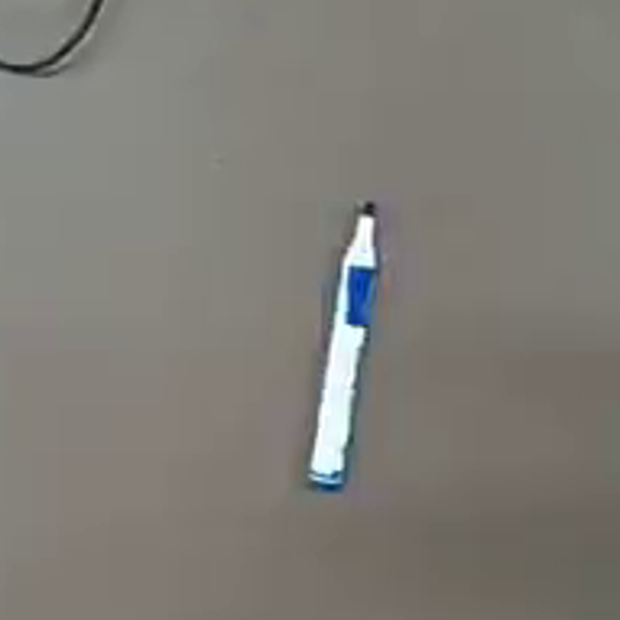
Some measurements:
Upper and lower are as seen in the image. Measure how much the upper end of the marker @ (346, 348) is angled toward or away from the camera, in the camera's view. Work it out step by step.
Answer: Ends: upper (369, 205); lower (323, 489)
Axis, lower to upper (right, down, forward): [0.16, -0.99, -0.03]
Result: Toward the camera by 3°
